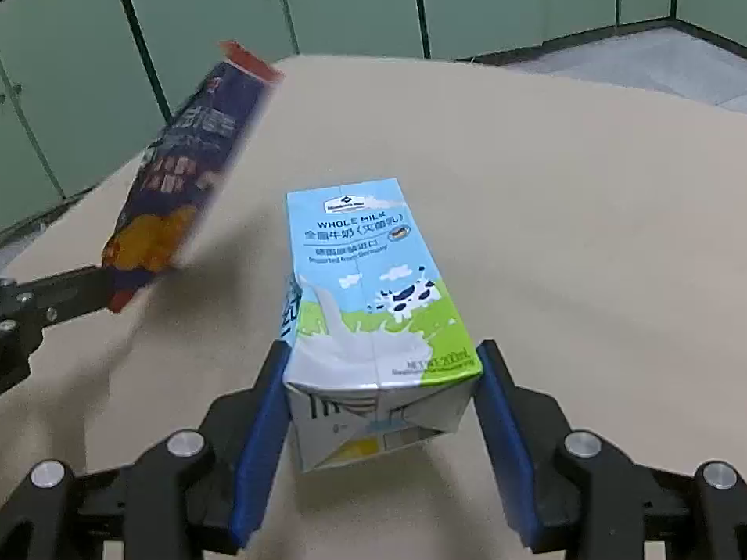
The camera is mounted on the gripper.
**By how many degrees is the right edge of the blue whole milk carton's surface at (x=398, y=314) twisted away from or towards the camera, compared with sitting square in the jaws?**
2 deg towards the camera

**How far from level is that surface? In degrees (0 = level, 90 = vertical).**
11 deg

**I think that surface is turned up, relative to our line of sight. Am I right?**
Yes

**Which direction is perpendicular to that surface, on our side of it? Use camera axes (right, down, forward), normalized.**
(-0.05, -0.80, -0.60)

